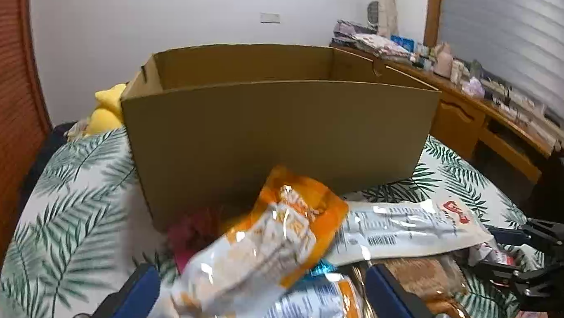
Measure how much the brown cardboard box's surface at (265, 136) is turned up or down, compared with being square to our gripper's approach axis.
down by 28°
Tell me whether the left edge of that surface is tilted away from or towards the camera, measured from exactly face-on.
towards
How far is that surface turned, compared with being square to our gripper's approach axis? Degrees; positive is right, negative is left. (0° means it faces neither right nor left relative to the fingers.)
21
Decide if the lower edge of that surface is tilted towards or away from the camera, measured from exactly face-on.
away
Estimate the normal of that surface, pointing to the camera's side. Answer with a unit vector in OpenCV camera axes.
(0.37, 0.55, -0.75)
